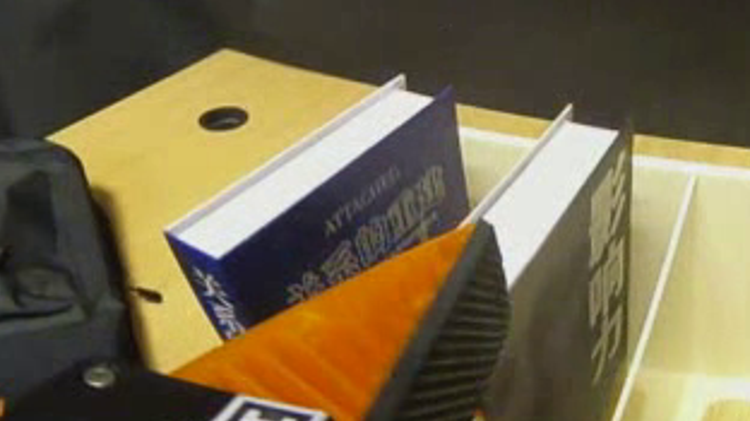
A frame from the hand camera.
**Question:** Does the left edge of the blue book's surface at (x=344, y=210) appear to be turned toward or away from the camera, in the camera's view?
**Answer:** Toward.

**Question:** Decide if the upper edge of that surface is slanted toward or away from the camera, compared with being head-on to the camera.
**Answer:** Toward.

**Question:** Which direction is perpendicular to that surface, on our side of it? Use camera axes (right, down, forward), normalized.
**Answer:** (0.80, 0.27, -0.54)

